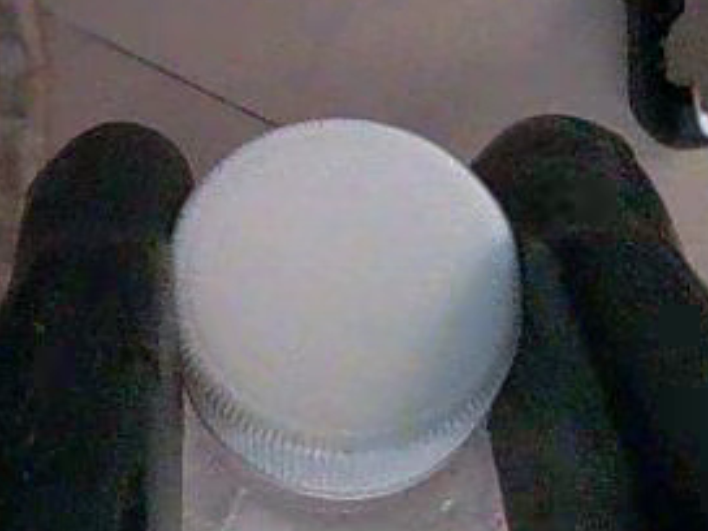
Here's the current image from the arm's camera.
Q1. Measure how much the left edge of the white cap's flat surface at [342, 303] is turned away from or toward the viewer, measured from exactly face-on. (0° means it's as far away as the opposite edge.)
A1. toward the viewer by 4°

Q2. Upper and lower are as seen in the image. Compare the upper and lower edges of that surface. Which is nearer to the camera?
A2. the lower edge

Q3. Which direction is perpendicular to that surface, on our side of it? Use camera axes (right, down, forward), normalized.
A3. x=0.08, y=-0.30, z=-0.95

